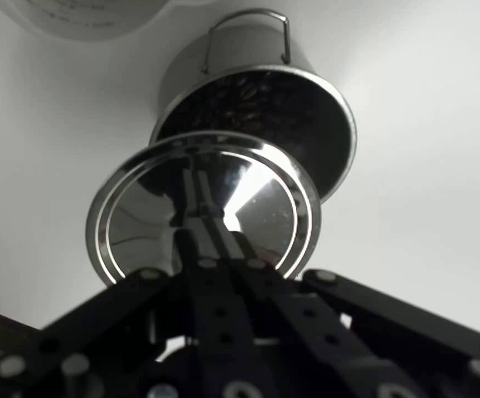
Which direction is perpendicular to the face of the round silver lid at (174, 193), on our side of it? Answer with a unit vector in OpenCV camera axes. x=0.17, y=0.43, z=-0.89
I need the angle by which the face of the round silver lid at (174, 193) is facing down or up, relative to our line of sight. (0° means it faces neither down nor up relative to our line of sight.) down by 25°
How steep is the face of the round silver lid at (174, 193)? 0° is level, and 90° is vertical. 13°
